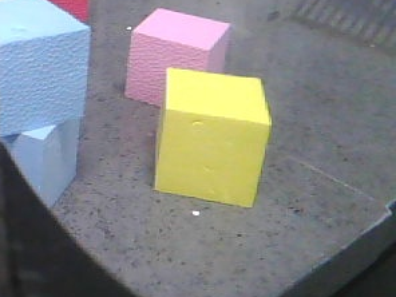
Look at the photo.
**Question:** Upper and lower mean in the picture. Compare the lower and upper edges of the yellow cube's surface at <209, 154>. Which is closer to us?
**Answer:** Upper

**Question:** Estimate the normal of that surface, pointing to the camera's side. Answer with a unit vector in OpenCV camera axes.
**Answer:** x=0.02, y=0.52, z=-0.86

